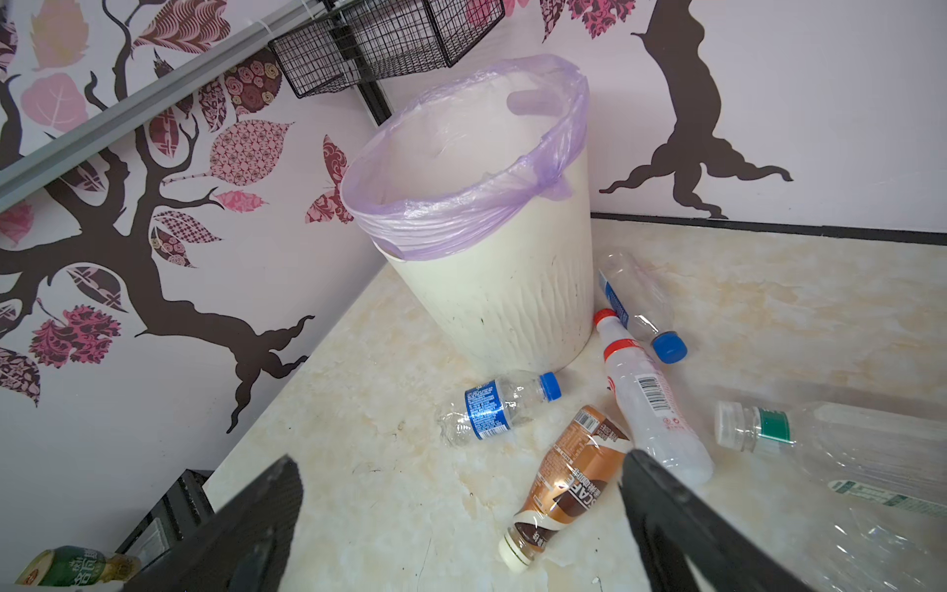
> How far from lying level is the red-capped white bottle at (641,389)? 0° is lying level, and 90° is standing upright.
9 deg.
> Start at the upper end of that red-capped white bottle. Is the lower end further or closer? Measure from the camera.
Closer.
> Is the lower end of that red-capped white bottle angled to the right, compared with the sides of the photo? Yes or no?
Yes.
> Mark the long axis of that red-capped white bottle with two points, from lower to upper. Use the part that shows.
(692,486) and (599,310)
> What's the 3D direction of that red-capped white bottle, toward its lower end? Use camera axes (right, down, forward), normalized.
(0.04, 0.60, -0.80)
